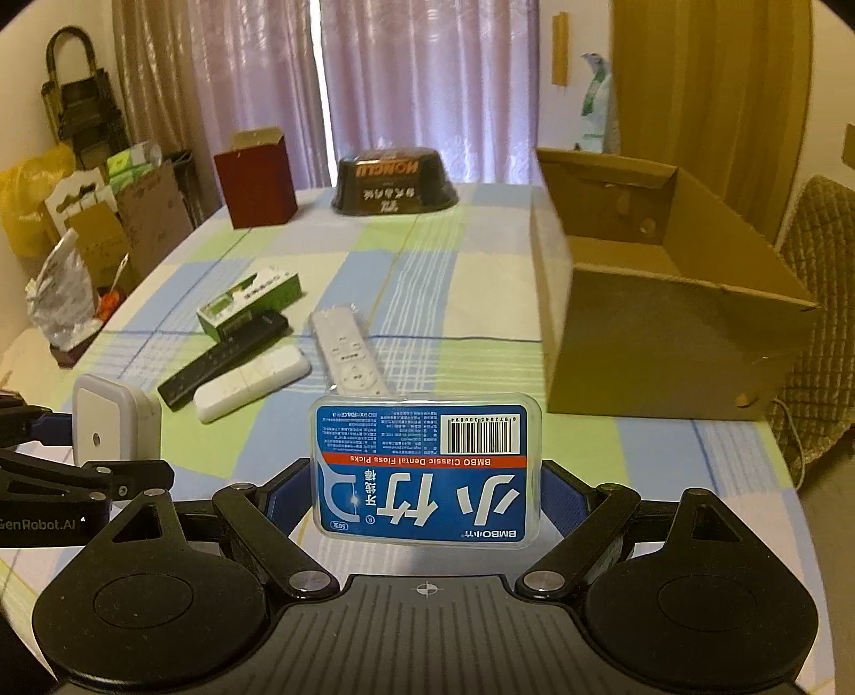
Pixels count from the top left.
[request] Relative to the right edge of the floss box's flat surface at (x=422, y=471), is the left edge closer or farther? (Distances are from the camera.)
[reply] Farther.
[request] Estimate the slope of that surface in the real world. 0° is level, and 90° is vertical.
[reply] 40 degrees.
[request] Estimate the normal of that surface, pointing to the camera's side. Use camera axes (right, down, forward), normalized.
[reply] [-0.15, -0.16, -0.98]
